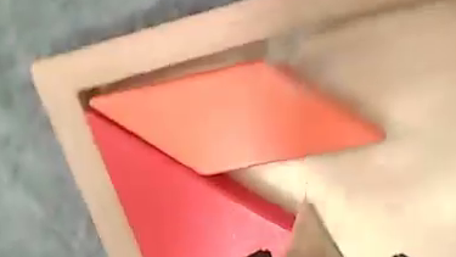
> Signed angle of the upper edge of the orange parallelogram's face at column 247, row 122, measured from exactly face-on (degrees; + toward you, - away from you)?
19
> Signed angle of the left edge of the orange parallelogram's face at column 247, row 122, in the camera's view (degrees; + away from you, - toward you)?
15
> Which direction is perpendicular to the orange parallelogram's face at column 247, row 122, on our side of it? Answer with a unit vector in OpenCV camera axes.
x=-0.28, y=0.33, z=-0.90
